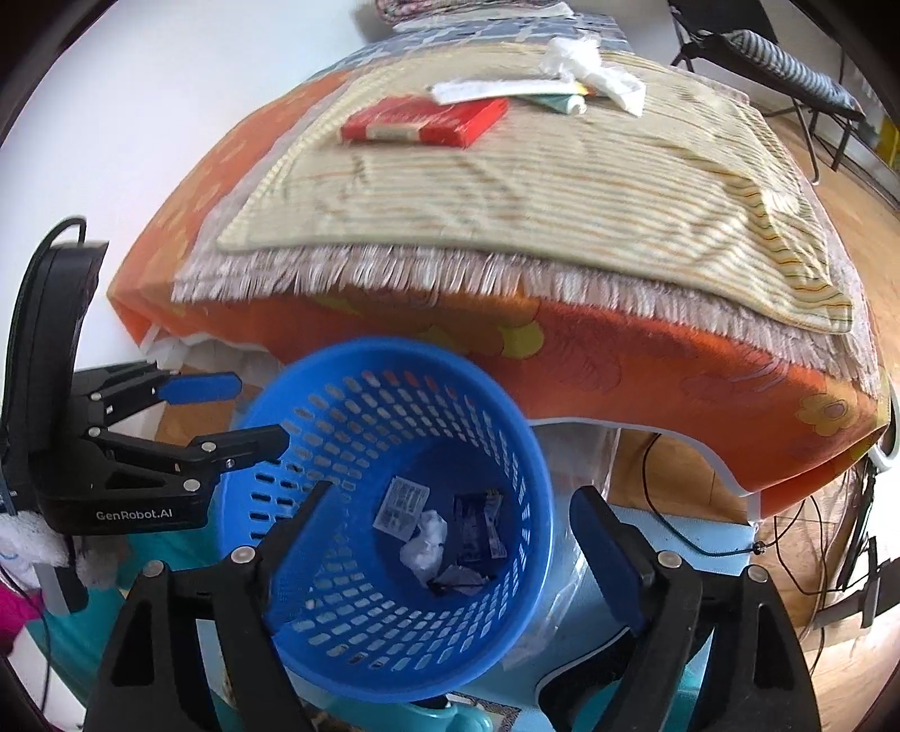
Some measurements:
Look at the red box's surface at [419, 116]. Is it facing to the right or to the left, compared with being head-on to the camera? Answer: To the left
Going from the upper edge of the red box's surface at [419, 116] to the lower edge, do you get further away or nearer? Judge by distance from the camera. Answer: Nearer
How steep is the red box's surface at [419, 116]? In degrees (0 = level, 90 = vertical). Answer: 1 deg
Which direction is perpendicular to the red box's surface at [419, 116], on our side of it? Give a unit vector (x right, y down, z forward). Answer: (-0.20, -0.39, -0.90)
